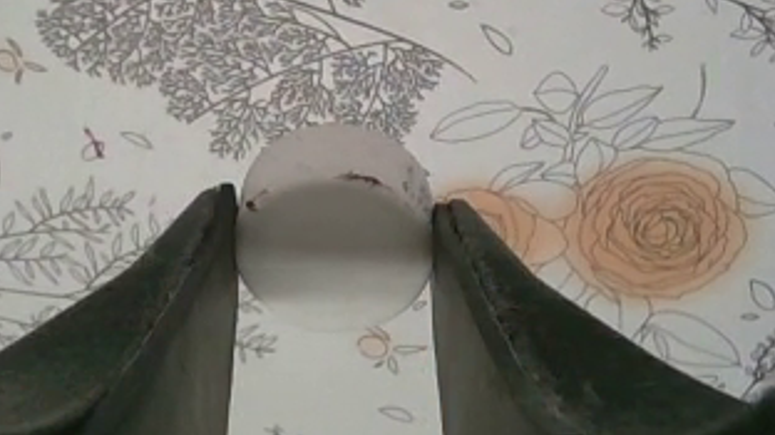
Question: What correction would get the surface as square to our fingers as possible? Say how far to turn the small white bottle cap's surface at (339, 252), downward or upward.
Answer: Turn it down by 24 deg.

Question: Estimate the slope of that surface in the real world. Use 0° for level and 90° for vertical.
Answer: 9 deg.

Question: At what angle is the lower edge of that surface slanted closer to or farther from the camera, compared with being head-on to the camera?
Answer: Farther by 36 deg.

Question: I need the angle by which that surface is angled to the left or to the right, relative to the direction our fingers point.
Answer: 0 deg.

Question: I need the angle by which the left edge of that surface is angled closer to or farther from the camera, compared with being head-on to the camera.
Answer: 0 deg.

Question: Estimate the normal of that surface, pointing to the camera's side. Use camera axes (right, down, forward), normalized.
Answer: (0.04, 0.55, -0.83)

